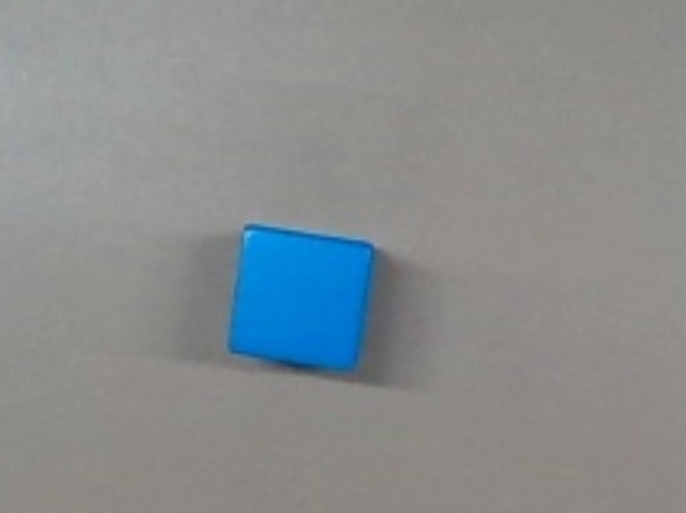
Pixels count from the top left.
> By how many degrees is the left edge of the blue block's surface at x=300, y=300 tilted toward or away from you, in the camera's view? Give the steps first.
Normal (right, down, forward): [0.04, -0.02, -1.00]
Result: 1 degree toward
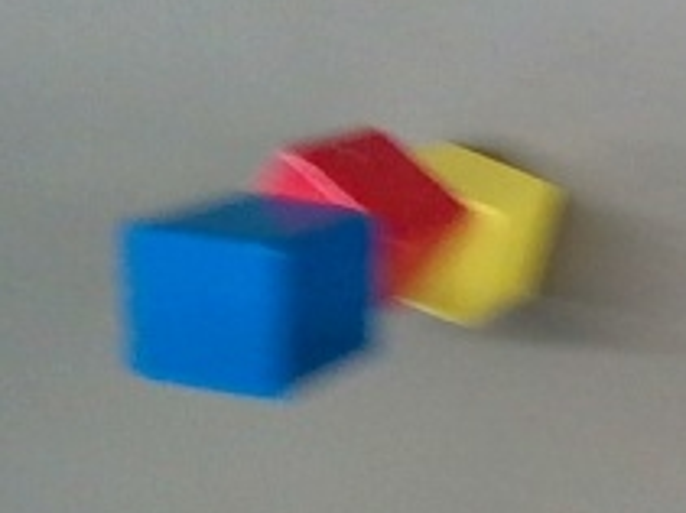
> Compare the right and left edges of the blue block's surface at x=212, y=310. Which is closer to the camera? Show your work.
Normal (right, down, forward): [-0.54, 0.27, -0.80]
Result: right
